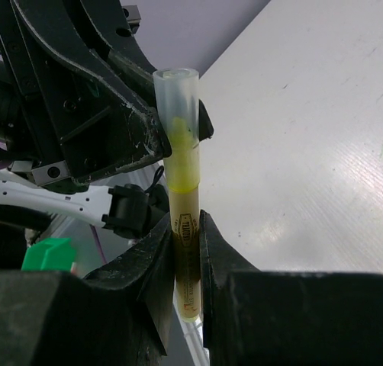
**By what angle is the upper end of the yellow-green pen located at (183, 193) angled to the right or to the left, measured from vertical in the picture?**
3 deg left.

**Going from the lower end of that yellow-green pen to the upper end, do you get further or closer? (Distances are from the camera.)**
Closer.

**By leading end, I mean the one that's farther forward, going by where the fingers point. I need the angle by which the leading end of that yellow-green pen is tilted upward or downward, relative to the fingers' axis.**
69 deg up.

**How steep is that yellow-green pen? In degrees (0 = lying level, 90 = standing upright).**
40 deg.

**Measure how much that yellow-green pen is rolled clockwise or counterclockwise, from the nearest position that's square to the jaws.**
1 deg CCW.

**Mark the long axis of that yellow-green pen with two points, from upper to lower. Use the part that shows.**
(177, 68) and (190, 321)

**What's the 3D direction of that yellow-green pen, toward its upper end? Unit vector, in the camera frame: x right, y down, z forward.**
(-0.03, -0.87, -0.49)

